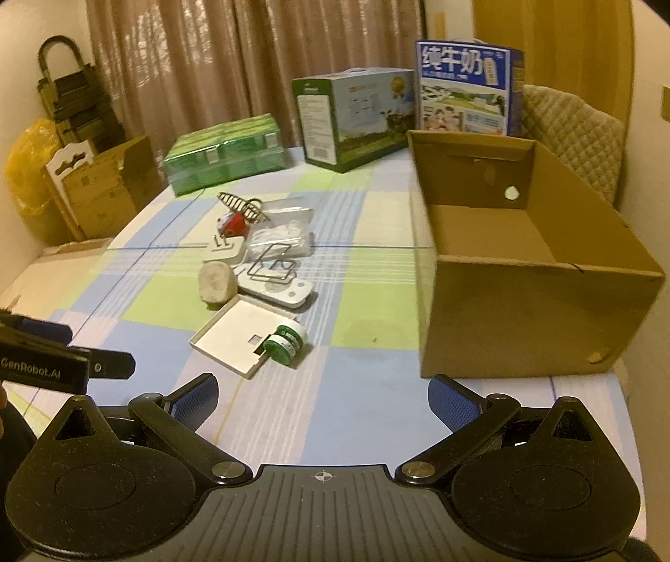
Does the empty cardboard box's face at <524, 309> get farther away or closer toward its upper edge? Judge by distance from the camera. Closer
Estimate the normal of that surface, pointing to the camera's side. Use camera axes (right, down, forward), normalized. [-0.15, 0.63, -0.76]
